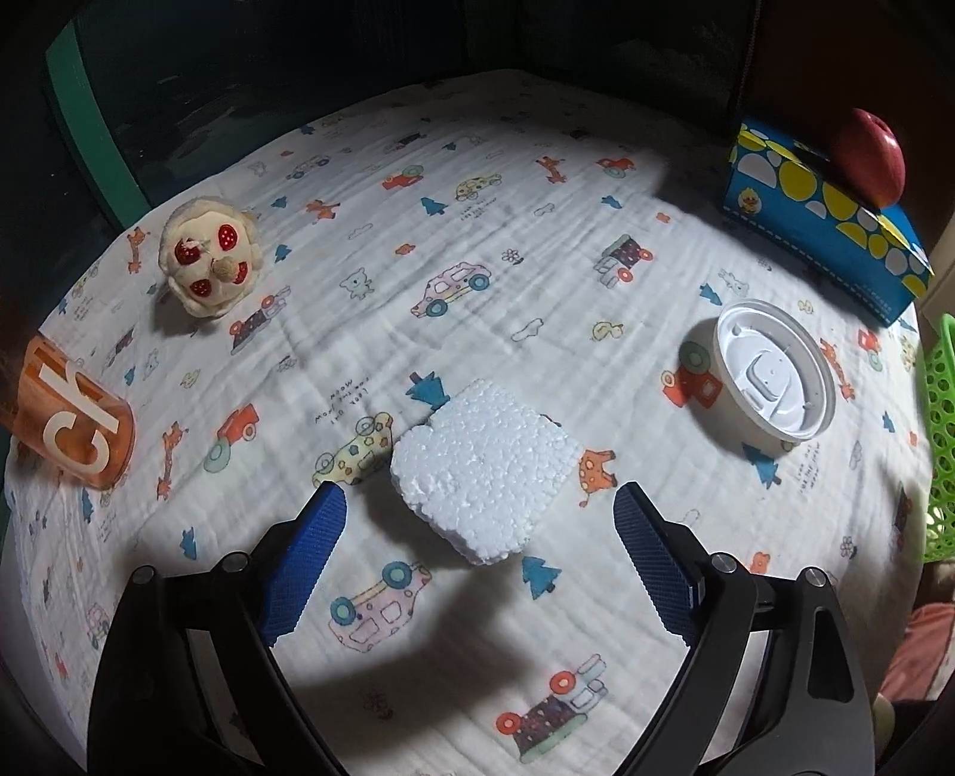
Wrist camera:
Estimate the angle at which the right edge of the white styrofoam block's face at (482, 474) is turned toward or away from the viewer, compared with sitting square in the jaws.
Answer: 1 deg toward.
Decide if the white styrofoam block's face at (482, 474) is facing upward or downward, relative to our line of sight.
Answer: Up.
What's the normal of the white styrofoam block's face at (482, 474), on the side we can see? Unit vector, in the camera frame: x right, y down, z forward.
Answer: [-0.01, -0.54, -0.84]
